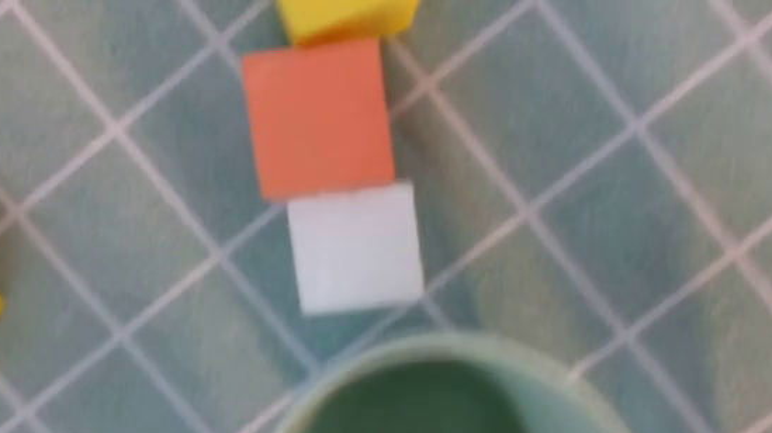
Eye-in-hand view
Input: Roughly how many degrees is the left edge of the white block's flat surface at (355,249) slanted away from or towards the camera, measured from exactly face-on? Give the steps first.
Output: Normal (right, down, forward): (0.12, 0.00, -0.99)
Result: towards the camera by 5 degrees
